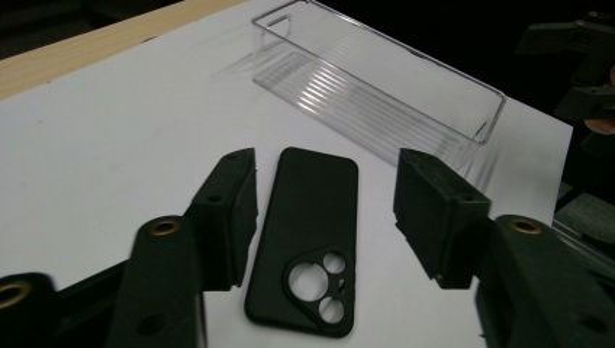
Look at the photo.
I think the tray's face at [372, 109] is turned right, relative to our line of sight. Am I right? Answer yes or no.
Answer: yes
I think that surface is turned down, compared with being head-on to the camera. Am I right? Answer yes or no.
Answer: no
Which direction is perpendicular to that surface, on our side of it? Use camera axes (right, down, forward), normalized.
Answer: [0.17, -0.61, -0.78]
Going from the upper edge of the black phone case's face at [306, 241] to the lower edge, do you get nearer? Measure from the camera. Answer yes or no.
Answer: yes
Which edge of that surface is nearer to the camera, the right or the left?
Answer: the left edge
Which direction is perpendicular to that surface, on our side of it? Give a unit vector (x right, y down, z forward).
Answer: [0.16, -0.61, -0.78]
